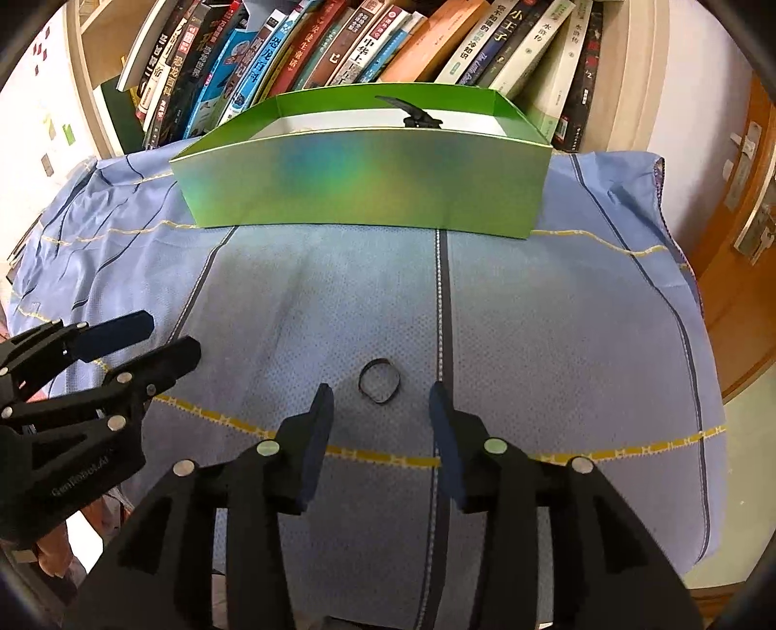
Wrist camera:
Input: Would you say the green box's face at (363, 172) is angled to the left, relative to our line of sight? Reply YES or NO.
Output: YES
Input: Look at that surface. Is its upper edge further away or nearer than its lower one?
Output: nearer
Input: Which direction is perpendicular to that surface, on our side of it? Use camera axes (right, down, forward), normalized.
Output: (-0.15, 0.80, -0.58)
